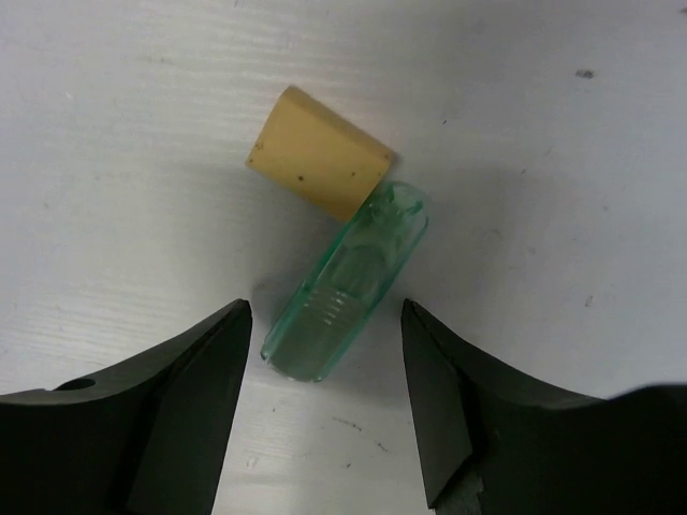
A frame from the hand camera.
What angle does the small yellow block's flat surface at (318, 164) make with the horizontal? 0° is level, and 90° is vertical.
0°
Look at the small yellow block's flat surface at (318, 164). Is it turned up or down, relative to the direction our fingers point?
up
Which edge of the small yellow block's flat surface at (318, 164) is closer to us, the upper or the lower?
the upper edge
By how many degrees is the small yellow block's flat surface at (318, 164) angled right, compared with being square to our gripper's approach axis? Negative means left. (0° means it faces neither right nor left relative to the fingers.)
-6
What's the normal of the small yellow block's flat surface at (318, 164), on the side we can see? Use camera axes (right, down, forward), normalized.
[-0.11, 0.56, -0.82]
